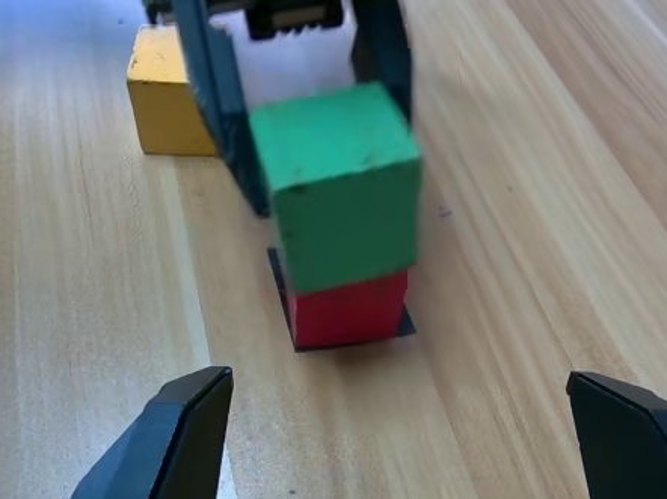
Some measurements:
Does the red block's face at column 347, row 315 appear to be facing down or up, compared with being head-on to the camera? down
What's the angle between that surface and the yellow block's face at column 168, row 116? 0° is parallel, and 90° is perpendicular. 11 deg
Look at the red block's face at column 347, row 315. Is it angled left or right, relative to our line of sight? right
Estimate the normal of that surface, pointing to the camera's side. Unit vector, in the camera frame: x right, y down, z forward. (0.18, 0.72, -0.67)
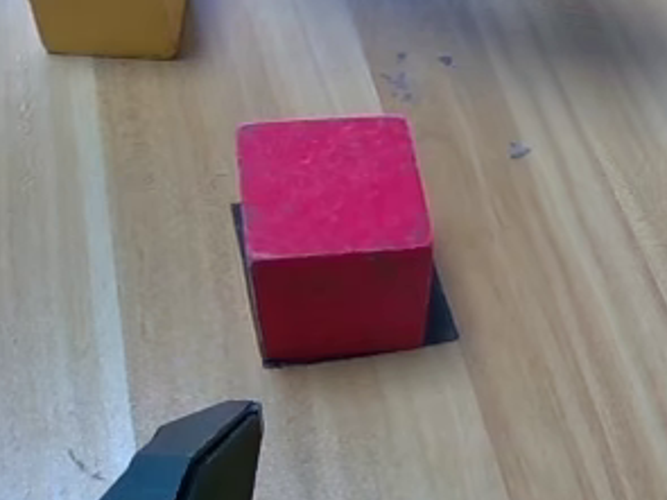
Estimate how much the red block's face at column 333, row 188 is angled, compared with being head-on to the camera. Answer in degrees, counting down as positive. -43
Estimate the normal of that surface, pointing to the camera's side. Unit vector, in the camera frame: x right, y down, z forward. (-0.03, -0.63, -0.78)
